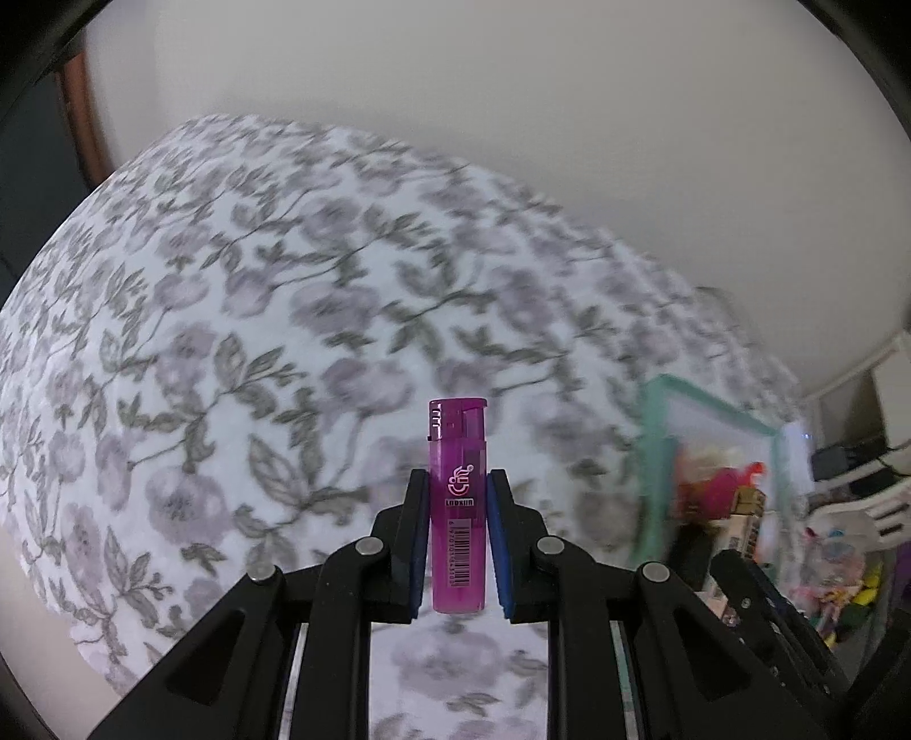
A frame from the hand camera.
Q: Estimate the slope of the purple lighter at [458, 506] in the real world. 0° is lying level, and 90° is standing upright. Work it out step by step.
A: Ends: upper [457, 398]; lower [459, 613]
Axis, lower to upper (right, down, forward): (-0.01, -0.98, 0.18)
Up: (0.21, -0.44, -0.87)
Result: 16°
